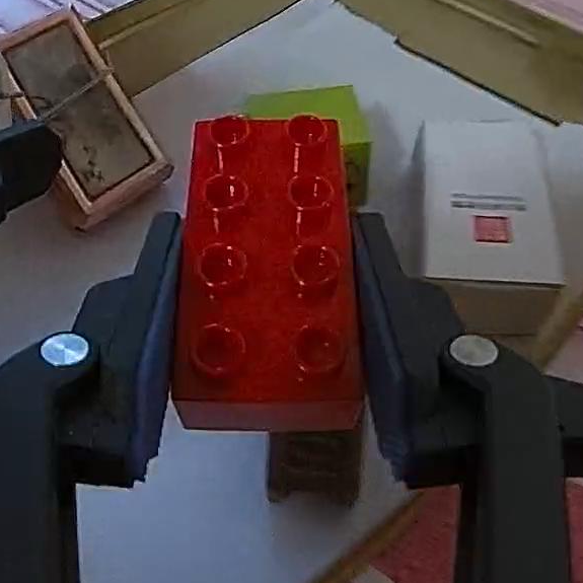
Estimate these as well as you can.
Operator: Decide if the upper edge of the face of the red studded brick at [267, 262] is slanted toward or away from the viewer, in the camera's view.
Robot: away from the viewer
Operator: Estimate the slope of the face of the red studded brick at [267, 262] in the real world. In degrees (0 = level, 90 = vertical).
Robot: 8 degrees
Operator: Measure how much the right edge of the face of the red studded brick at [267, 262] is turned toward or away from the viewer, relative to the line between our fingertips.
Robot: 0 degrees
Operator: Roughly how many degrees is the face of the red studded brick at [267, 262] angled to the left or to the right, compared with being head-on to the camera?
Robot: 0 degrees
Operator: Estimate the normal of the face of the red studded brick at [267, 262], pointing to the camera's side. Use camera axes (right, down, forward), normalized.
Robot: [0.04, -0.43, -0.90]
